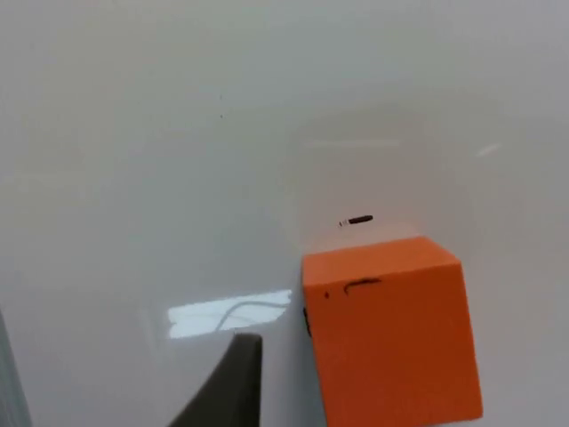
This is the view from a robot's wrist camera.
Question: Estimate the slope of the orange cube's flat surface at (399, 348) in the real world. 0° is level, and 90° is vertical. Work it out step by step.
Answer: Normal (right, down, forward): [-0.03, 0.08, -1.00]
Up: [-0.03, 0.07, -1.00]
Result: 1°

